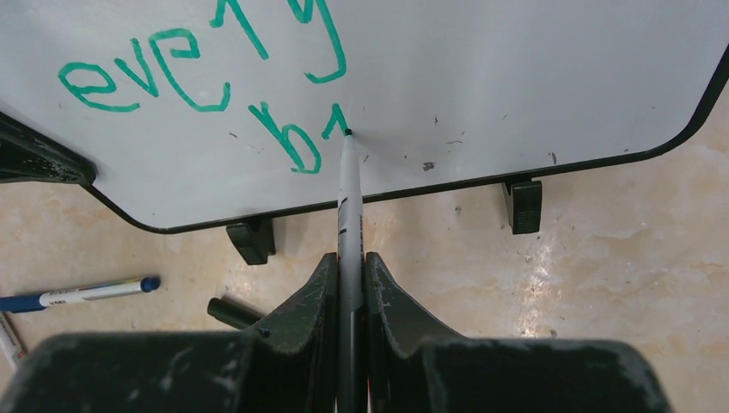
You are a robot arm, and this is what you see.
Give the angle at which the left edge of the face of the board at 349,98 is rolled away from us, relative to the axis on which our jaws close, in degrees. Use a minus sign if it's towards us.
2
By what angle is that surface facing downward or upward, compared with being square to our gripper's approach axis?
1 degree downward
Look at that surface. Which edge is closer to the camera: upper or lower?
the upper edge
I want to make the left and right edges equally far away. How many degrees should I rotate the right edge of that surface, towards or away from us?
turn it 4 degrees away from us
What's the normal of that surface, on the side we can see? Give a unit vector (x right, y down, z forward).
(-0.03, 0.77, -0.64)
